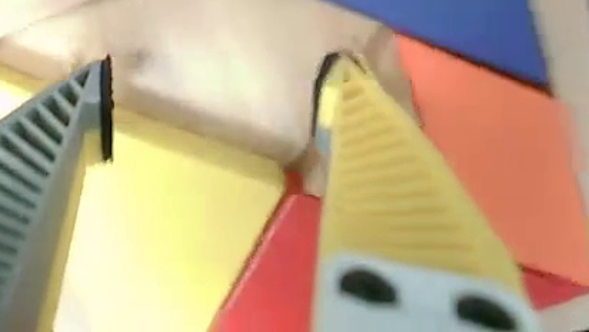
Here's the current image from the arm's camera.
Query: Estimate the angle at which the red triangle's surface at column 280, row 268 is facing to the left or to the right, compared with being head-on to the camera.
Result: 11 deg to the right
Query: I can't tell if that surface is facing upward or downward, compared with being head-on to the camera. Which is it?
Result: downward
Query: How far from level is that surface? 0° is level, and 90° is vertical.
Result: 2 deg
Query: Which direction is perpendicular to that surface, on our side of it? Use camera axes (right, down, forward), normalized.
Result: [0.17, 0.59, -0.79]
